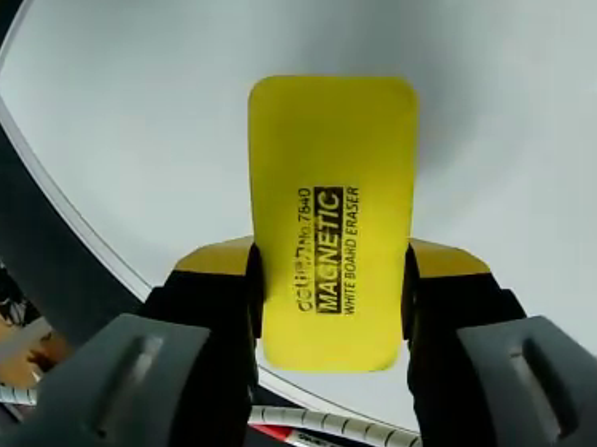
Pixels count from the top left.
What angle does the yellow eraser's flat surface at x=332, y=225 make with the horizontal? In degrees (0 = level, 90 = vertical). 2°
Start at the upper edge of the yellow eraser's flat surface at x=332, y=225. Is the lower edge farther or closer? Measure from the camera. farther
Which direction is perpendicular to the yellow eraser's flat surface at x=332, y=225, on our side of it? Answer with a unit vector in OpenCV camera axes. (-0.11, 0.35, -0.93)
